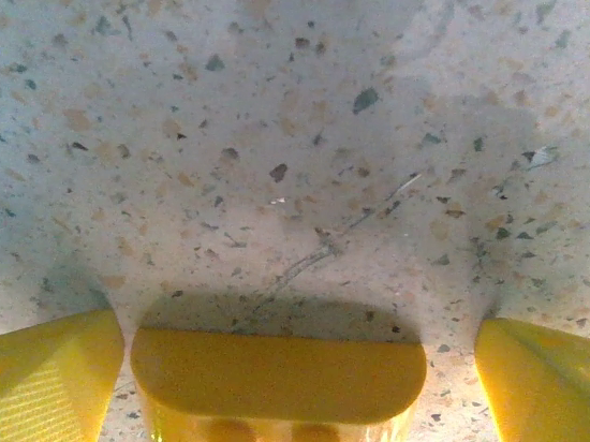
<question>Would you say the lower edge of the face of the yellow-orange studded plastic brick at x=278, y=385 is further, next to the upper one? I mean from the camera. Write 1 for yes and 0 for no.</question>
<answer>0</answer>
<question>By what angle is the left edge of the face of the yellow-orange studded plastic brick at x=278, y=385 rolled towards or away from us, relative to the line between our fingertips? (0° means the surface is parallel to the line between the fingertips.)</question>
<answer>4° towards</answer>
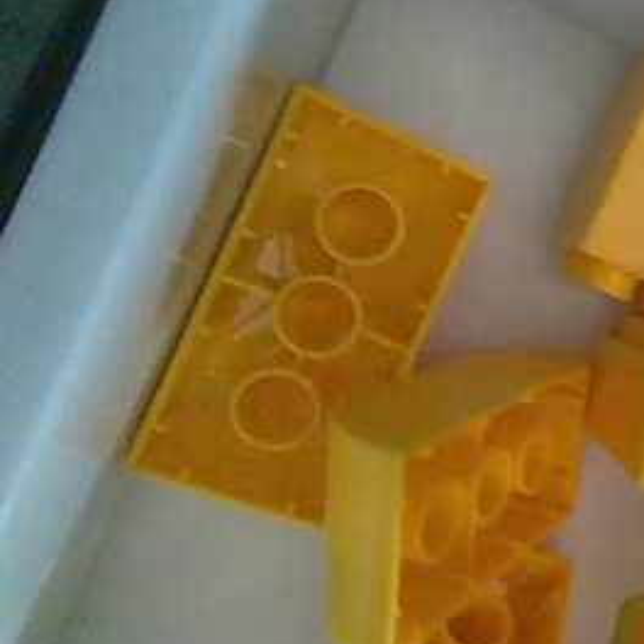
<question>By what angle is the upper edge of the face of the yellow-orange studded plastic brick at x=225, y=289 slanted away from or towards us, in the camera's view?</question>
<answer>4° towards</answer>
